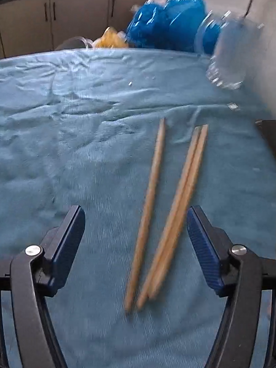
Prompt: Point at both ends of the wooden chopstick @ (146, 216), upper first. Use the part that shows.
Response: (164, 117) and (125, 312)

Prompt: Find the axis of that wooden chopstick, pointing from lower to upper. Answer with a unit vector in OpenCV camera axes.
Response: [0.19, -0.85, 0.50]

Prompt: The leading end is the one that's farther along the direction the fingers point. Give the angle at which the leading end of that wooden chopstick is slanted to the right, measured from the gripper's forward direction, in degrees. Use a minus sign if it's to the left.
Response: 14

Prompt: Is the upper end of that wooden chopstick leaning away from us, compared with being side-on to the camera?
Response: yes

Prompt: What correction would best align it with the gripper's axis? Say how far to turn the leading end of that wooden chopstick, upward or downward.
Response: turn it 37° down

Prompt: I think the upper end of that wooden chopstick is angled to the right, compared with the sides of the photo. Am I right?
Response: yes

